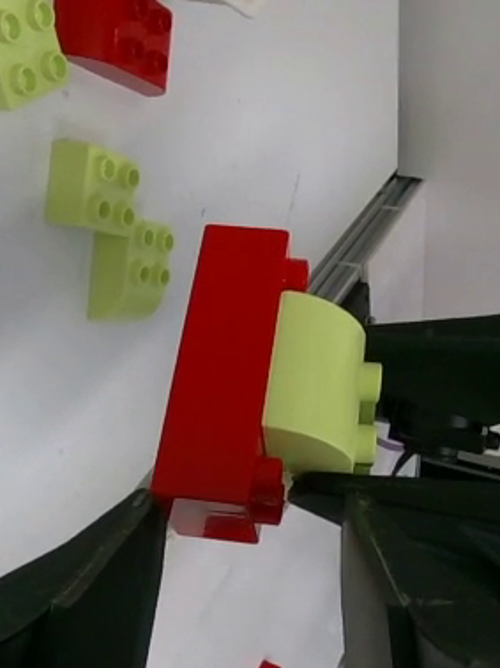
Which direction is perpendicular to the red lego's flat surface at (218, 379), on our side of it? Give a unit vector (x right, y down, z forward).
(-0.08, -0.50, -0.86)

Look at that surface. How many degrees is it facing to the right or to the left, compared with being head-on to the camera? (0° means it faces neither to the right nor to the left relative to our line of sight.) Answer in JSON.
{"direction": "left", "degrees": 8}

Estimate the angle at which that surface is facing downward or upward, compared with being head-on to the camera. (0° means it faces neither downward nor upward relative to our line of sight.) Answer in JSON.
{"direction": "up", "degrees": 27}

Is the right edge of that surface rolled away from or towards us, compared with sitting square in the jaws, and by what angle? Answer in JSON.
{"direction": "towards", "degrees": 3}

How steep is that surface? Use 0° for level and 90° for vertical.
77 degrees

